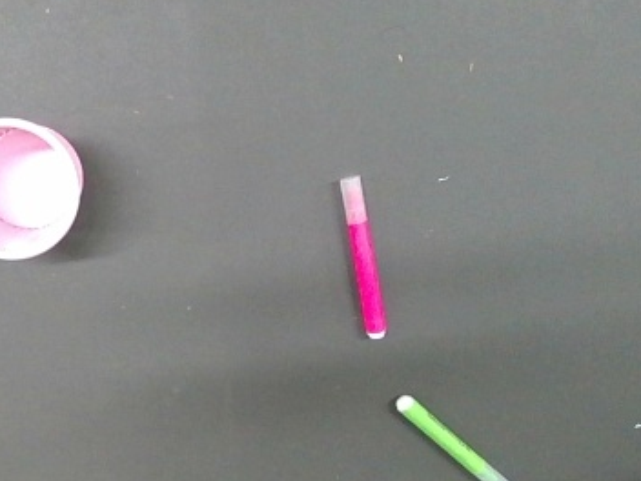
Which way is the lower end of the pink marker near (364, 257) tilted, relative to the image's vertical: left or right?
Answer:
Right.
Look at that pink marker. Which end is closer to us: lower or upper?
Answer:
Upper.
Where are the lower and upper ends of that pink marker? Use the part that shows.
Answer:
(377, 338) and (350, 176)
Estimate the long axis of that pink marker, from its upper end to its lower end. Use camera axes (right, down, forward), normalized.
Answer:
[0.19, 0.97, 0.17]
